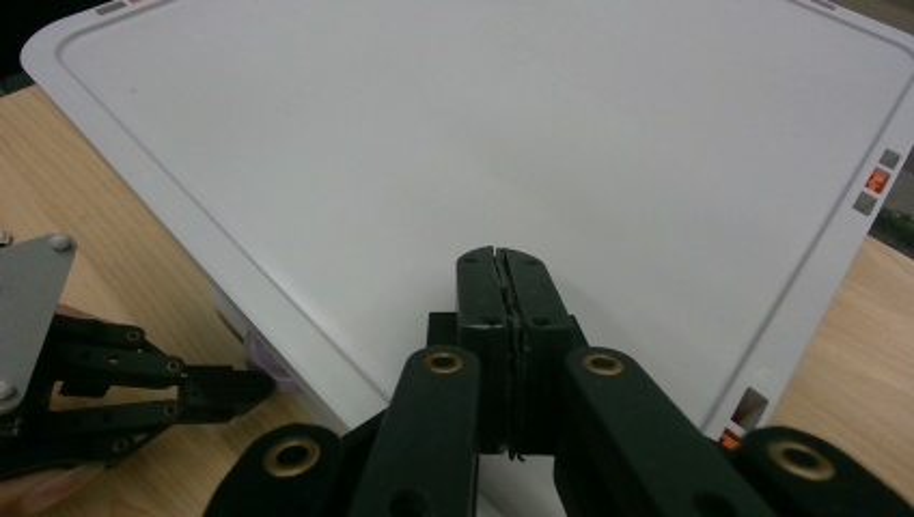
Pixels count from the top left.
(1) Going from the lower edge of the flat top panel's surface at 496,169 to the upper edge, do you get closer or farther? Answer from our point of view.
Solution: Farther
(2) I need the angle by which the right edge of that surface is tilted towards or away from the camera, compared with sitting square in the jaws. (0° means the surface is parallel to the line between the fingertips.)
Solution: 3 degrees away
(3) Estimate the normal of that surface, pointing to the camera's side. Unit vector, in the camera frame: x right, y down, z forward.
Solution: [0.06, -0.55, -0.83]
